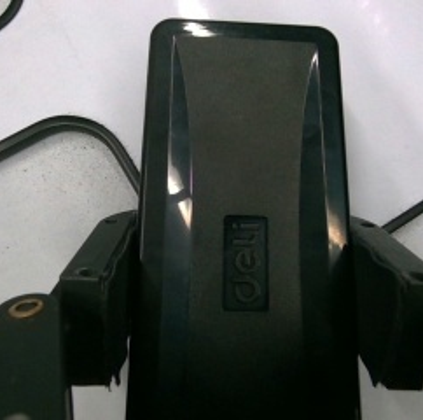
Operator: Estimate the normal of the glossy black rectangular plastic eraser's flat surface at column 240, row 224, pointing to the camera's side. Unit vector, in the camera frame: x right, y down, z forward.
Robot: [0.04, -0.18, -0.98]
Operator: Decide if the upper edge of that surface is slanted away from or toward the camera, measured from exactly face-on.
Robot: Away.
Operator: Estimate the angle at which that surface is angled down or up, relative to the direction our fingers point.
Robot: 29° up.
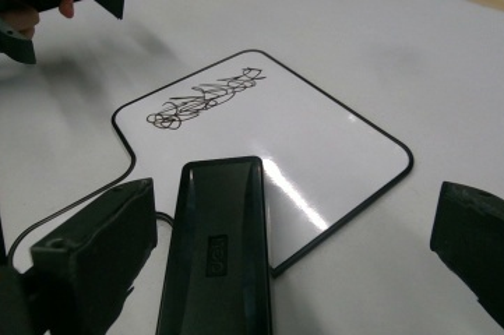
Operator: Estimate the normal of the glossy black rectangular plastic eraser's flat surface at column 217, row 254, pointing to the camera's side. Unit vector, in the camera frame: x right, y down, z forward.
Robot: [-0.12, -0.63, -0.76]
